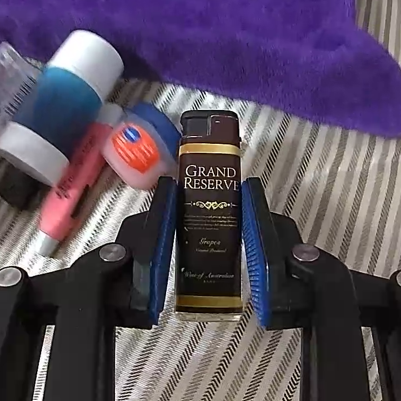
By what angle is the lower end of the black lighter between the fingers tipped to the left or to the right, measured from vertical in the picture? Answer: 1° left.
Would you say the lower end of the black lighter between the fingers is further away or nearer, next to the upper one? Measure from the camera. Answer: Nearer.
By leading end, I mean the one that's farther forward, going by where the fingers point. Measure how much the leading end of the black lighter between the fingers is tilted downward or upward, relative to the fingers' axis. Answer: 44° up.
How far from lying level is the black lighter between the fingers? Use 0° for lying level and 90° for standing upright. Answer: 0°.
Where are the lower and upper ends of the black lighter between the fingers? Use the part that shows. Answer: (207, 314) and (211, 110)
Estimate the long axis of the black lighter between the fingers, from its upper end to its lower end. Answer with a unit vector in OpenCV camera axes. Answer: (-0.03, 0.97, -0.25)
